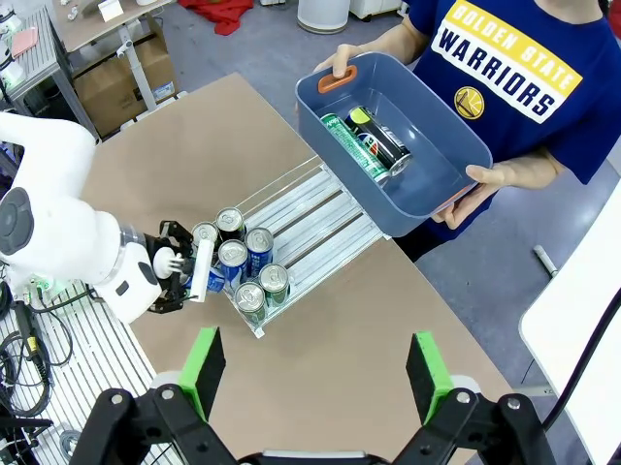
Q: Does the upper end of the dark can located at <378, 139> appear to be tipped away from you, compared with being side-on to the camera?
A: yes
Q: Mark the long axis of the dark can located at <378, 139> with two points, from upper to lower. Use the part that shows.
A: <350, 111> and <405, 167>
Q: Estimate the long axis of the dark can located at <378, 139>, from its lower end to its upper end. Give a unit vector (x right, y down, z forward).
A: x=-0.63, y=-0.75, z=0.19
